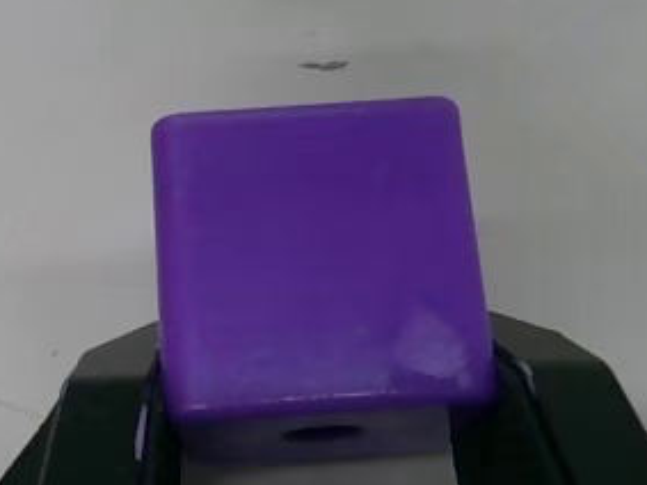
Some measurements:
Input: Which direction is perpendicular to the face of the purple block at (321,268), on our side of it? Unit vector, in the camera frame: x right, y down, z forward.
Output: x=0.07, y=-0.35, z=-0.94
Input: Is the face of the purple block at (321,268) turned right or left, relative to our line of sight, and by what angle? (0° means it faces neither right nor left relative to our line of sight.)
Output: 4 degrees right
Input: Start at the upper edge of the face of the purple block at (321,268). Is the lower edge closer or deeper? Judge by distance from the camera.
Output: Closer
